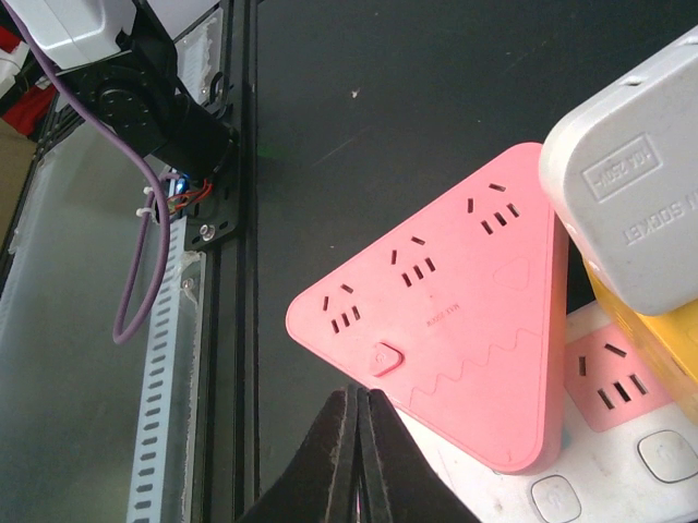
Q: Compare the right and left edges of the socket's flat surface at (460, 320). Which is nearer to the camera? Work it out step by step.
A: Normal (right, down, forward): (-0.53, -0.37, -0.77)
Result: Right.
